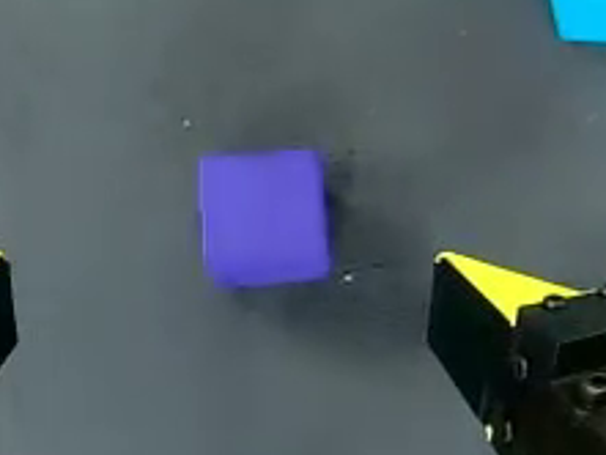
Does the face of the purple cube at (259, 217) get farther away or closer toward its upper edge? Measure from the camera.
farther away
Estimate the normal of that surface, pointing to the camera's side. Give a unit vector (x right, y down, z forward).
(0.03, -0.19, -0.98)
